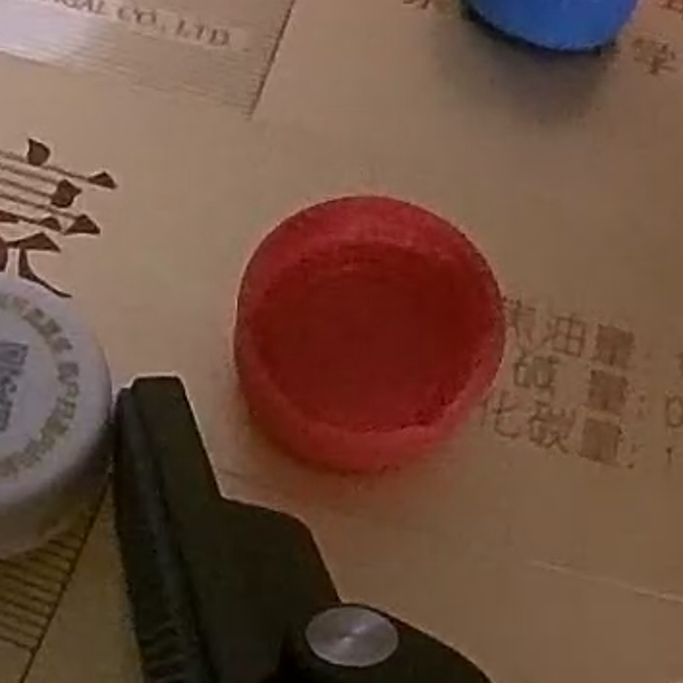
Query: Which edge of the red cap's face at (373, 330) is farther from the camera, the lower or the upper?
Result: Upper
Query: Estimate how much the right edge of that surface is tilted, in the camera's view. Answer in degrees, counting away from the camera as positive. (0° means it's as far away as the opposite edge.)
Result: 4
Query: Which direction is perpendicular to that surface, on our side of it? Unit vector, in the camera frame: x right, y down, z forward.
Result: [0.04, -0.29, -0.96]
